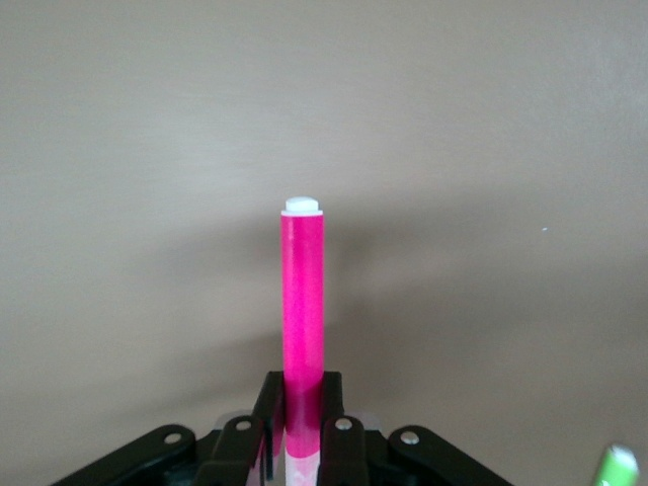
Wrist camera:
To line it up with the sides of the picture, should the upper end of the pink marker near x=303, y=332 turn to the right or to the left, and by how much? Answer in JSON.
{"turn": "none", "degrees": 0}
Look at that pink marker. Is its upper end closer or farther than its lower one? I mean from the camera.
Closer.
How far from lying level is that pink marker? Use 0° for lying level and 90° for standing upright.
1 deg.
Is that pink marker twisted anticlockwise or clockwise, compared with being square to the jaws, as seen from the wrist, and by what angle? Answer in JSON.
{"direction": "clockwise", "degrees": 2}
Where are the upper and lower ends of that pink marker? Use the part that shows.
x=303, y=197 and x=303, y=485
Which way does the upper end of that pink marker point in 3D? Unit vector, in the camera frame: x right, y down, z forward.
x=0.01, y=-0.99, z=-0.16
